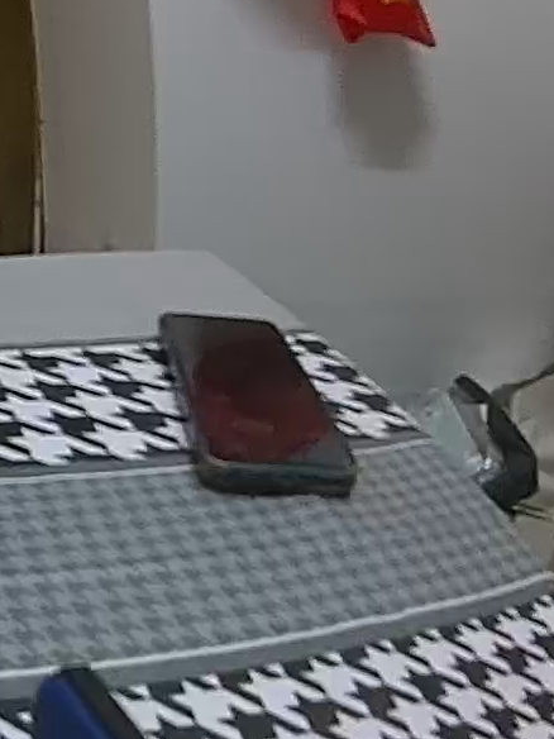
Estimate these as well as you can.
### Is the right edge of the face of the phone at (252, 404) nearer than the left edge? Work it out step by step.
Normal (right, down, forward): (0.18, -0.90, -0.40)
Result: nope

